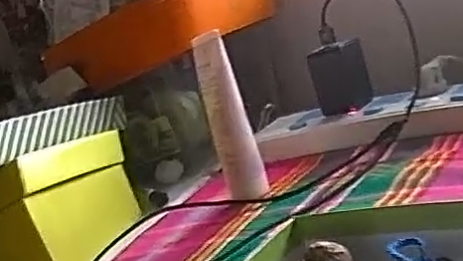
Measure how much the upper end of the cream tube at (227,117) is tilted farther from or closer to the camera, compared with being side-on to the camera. 6° closer
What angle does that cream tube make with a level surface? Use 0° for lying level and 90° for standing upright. 86°
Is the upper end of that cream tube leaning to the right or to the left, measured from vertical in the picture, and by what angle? 16° left
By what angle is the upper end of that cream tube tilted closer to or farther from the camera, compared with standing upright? 2° farther
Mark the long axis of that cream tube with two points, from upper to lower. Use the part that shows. (205,33) and (252,202)
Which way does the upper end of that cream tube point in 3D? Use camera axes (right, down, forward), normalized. (-0.32, -0.94, -0.13)
